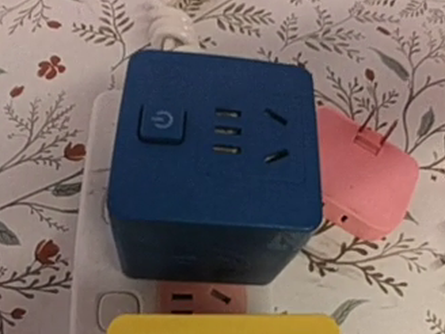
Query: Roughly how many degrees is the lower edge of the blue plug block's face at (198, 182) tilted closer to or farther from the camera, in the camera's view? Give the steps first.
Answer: Normal (right, down, forward): [0.13, -0.48, -0.87]
Result: closer to the camera by 27 deg
